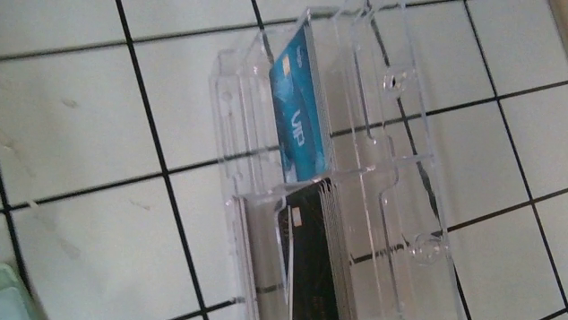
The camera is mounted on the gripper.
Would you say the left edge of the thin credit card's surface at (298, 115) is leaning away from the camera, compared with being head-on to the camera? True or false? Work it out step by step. Normal (right, down, forward): (-0.89, 0.02, -0.45)
Result: true
